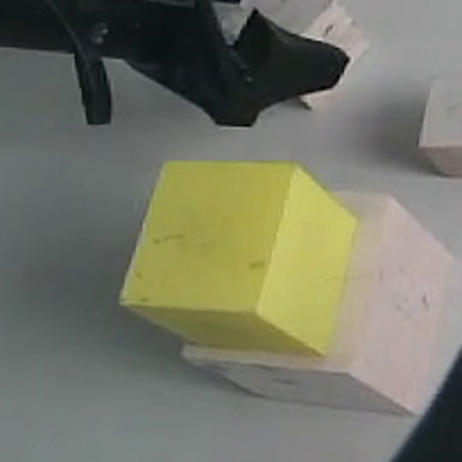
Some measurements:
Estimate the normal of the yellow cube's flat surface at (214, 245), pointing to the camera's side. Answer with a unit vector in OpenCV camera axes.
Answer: x=-0.48, y=-0.37, z=-0.80
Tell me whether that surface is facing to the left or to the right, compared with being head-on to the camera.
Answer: to the left
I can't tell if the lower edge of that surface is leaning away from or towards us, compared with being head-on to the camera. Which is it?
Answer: towards us
